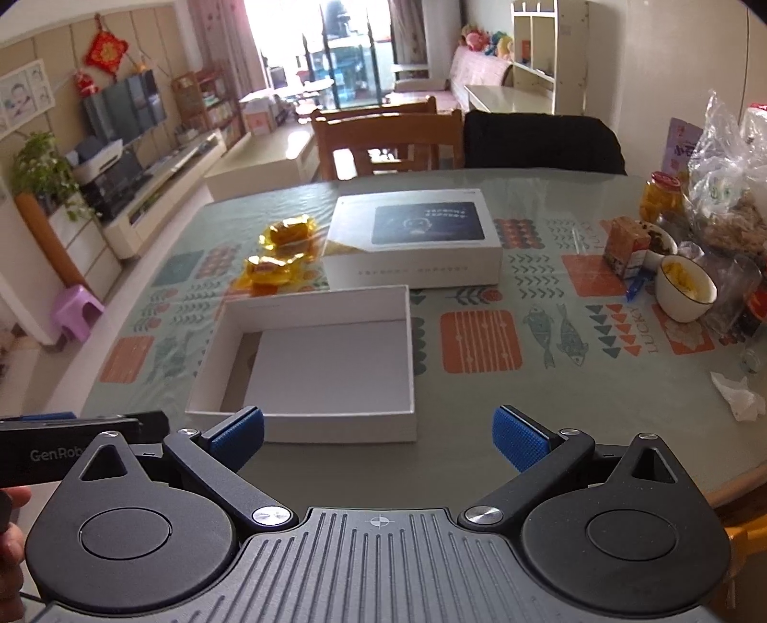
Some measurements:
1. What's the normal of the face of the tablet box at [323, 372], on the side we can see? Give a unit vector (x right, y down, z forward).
[-0.12, -0.68, -0.72]
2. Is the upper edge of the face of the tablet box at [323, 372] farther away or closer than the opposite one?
Farther away.
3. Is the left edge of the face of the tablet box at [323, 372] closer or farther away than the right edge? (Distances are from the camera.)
Farther away.
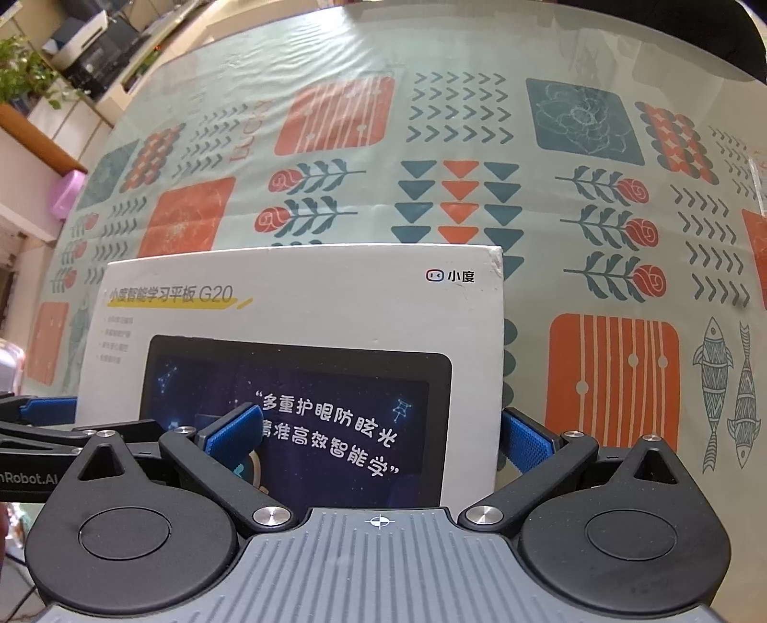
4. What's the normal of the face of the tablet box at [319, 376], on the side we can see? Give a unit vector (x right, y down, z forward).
[-0.22, -0.25, -0.94]
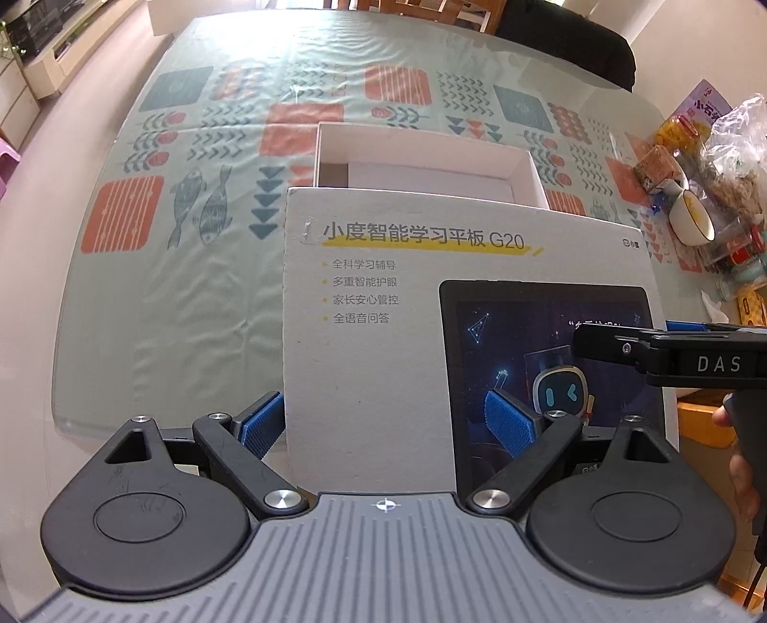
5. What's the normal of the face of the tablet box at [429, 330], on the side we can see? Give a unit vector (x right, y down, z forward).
[0.19, -0.24, -0.95]
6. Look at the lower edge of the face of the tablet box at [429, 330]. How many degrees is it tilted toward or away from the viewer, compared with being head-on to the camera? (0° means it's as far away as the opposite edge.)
11° toward.
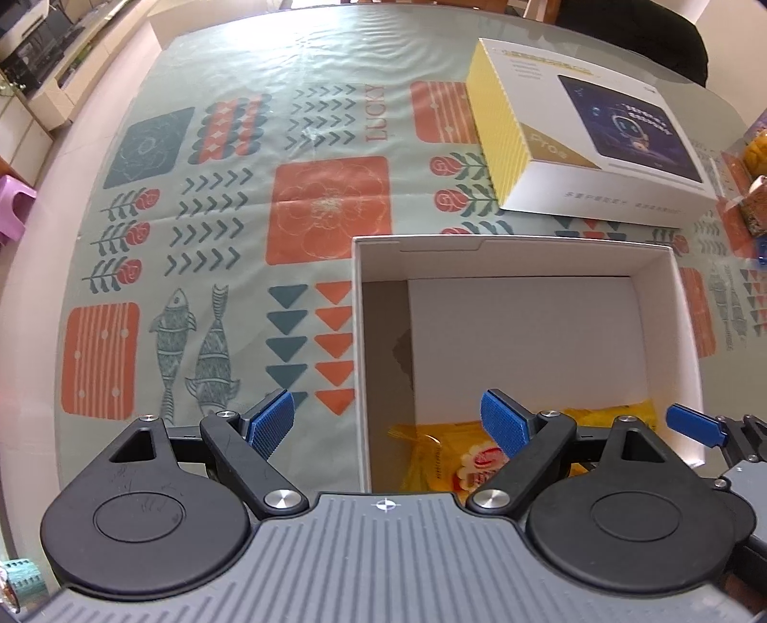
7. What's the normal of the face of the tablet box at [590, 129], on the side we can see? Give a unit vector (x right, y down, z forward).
[0.04, -0.28, -0.96]
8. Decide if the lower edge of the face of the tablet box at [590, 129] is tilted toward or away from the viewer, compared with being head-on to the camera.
Toward.
